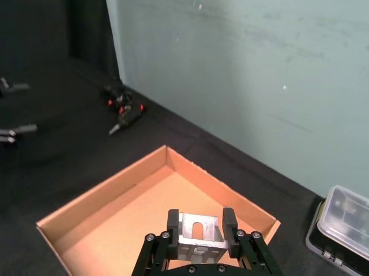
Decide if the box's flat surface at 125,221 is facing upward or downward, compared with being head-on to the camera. Upward
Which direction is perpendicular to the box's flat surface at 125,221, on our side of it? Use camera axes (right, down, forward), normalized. (0.10, -0.78, -0.62)
